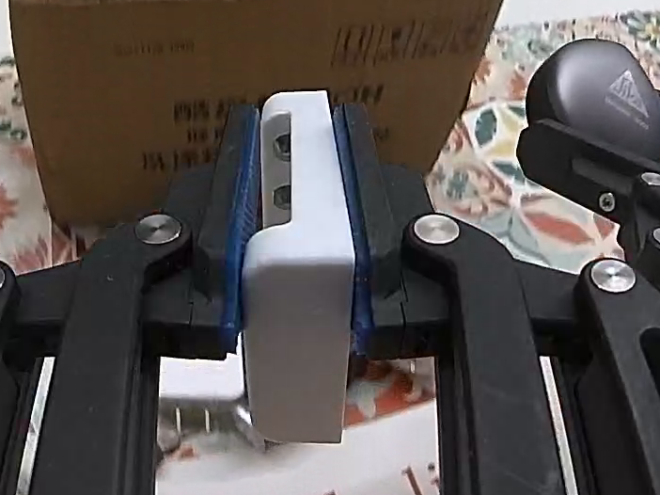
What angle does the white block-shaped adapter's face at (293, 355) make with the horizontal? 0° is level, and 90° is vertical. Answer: 78 degrees
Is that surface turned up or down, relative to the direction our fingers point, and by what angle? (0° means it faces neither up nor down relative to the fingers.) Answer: down by 2 degrees
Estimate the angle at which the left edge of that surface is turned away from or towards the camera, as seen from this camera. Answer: towards by 1 degree
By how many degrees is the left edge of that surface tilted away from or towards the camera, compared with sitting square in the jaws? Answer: 0 degrees
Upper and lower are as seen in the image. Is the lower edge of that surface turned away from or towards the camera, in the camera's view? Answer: away
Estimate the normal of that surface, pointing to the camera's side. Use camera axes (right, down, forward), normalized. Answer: (0.06, 0.70, -0.71)
